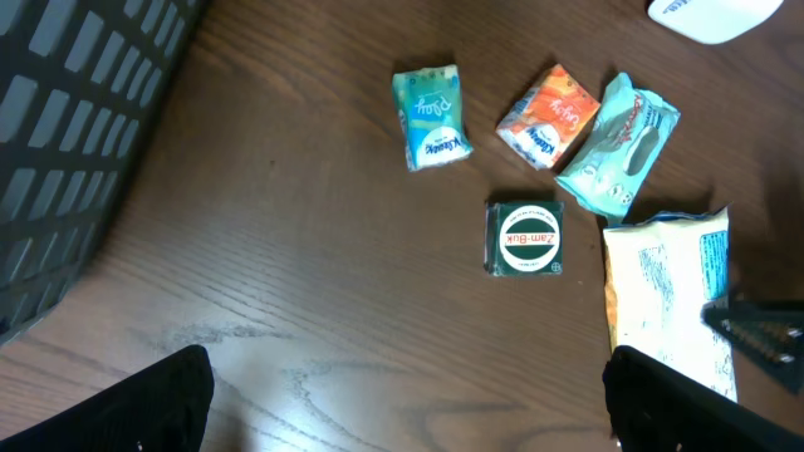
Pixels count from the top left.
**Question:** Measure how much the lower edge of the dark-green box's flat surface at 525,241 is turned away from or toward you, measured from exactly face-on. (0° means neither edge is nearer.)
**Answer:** Away from me by 8°

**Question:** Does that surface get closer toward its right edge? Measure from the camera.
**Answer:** No

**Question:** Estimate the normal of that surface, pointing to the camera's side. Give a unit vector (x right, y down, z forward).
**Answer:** (0.17, 0.09, -0.98)

